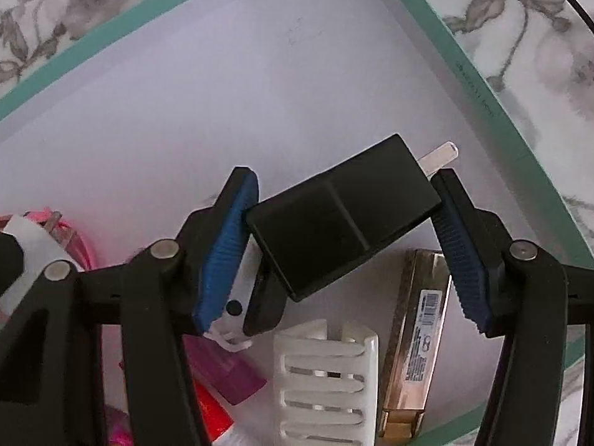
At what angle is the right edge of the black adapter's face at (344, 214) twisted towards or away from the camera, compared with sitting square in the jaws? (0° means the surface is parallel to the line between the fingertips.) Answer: away from the camera by 4 degrees
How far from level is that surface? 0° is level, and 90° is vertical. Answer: 14 degrees
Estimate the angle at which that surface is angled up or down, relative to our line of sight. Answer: up by 15 degrees
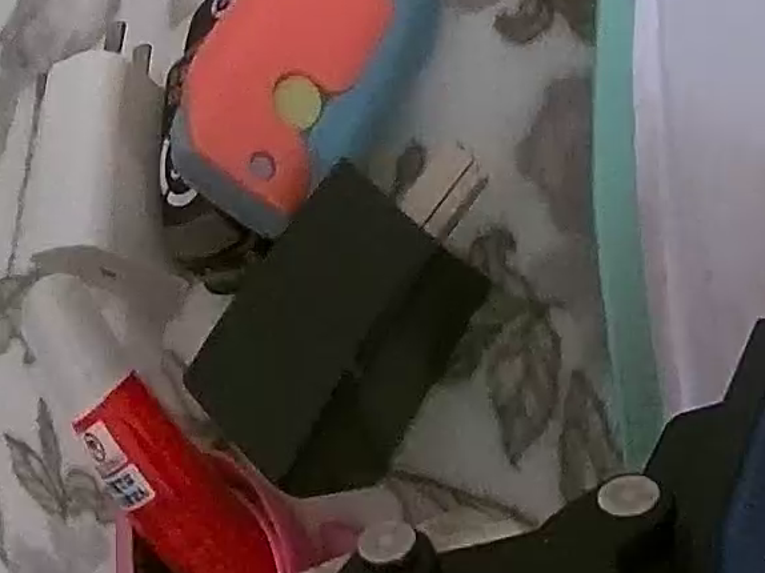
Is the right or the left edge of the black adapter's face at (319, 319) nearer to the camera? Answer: the right edge
